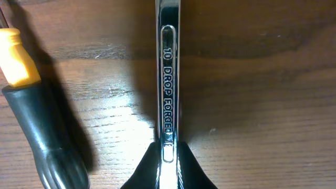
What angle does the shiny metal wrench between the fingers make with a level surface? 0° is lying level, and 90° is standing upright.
4°
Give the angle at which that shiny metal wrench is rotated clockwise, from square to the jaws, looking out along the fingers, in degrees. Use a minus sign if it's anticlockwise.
-1
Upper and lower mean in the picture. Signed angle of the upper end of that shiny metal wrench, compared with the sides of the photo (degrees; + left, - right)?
1
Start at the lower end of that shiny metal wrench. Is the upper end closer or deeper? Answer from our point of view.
closer
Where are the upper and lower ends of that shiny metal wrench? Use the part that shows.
(166, 0) and (168, 188)
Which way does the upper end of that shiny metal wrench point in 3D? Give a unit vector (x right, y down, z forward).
[-0.01, -0.94, -0.35]
